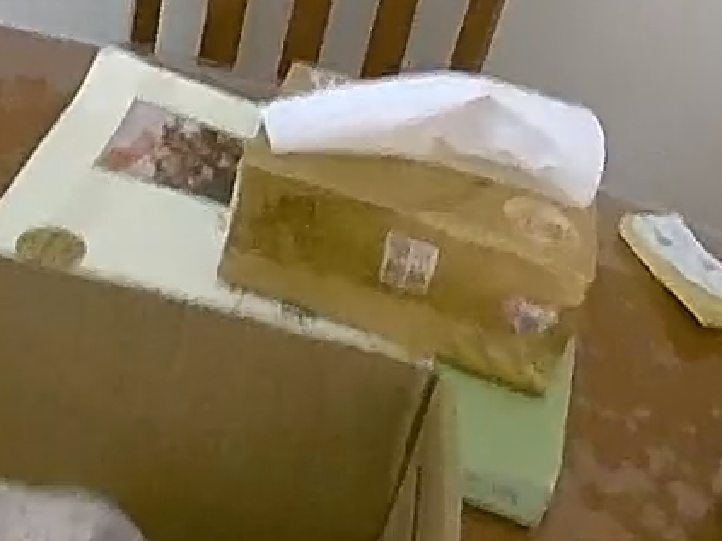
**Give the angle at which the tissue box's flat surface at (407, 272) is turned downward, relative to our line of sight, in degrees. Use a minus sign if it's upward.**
29

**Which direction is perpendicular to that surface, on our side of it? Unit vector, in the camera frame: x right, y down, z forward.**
[-0.14, 0.48, -0.87]

